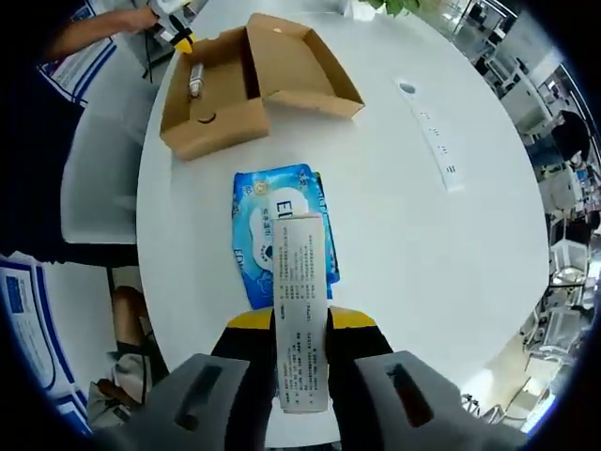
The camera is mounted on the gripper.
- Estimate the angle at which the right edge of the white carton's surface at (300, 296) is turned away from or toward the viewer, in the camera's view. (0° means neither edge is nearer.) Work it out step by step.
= Normal (right, down, forward): (-0.14, -0.32, -0.94)
Result: Toward by 8°.
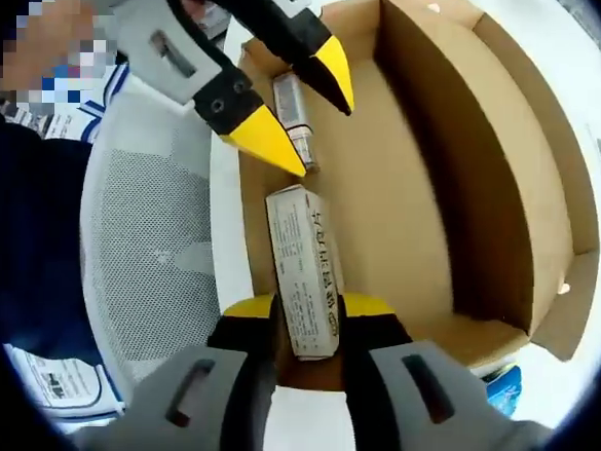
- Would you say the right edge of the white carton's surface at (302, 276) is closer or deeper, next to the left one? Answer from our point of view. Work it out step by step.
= Normal (right, down, forward): (-0.37, -0.07, -0.92)
Result: Closer.
